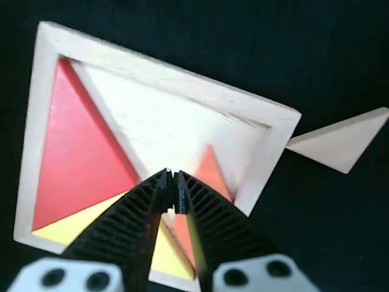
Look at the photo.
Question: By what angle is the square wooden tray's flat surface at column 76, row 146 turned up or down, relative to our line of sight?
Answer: Down by 23 degrees

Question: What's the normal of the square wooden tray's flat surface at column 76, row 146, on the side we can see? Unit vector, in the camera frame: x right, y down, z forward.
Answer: [-0.05, 0.35, -0.94]

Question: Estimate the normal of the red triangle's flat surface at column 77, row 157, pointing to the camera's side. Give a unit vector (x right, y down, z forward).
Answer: [-0.08, 0.34, -0.94]

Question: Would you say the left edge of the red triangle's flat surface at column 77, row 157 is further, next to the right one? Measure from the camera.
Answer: Yep

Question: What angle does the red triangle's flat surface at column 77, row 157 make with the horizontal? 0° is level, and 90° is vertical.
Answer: 2 degrees

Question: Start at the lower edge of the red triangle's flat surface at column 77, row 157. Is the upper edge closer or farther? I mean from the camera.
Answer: Closer

